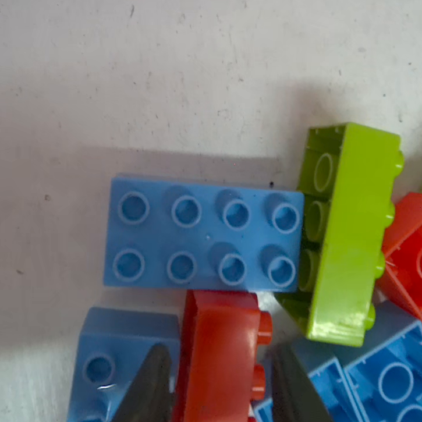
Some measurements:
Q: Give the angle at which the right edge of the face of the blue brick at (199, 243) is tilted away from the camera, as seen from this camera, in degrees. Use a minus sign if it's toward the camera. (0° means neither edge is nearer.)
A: 6
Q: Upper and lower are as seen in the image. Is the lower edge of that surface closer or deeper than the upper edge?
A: Deeper.
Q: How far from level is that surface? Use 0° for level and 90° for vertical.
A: 1°.
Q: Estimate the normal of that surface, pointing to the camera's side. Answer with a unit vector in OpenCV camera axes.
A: (0.13, 0.15, -0.98)
